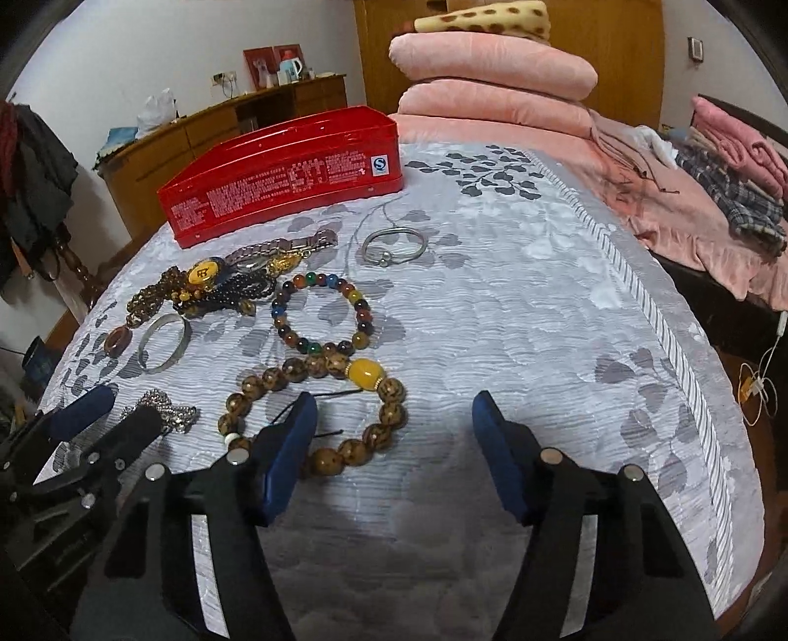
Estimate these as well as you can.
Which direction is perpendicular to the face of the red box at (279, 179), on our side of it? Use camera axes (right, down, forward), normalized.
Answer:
(0.22, 0.69, -0.69)
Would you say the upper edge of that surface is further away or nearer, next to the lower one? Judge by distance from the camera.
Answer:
nearer
